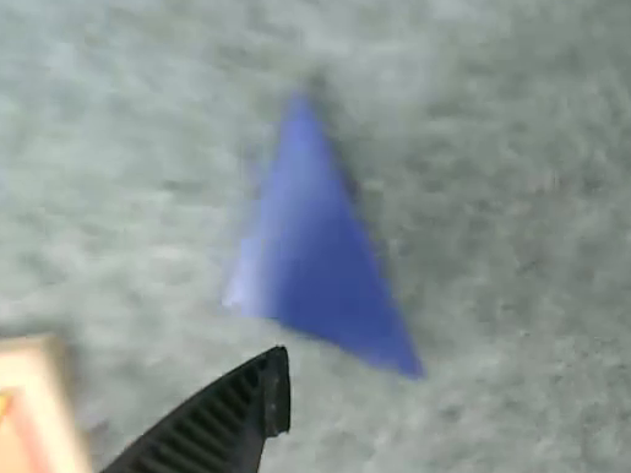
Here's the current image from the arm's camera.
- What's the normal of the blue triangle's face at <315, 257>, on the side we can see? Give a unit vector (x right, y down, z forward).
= (-0.03, 0.26, -0.97)
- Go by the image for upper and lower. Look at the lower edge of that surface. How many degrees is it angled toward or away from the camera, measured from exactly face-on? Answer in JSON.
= {"direction": "away", "degrees": 17}
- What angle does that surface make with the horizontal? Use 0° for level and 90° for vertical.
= 1 degree
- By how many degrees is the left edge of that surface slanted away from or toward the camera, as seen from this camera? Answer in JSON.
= {"direction": "away", "degrees": 2}
